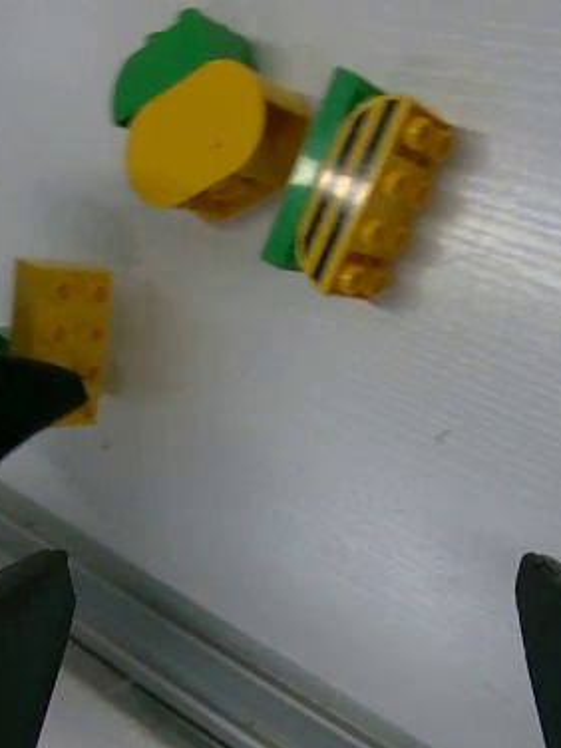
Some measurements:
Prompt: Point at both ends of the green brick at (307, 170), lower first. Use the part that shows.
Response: (269, 263) and (348, 70)

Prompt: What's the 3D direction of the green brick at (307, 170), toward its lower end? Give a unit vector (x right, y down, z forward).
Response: x=-0.39, y=0.88, z=0.28

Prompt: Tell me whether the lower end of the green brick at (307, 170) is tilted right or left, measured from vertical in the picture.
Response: Left.

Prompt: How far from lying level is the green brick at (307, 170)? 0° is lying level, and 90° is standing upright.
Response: 0°.

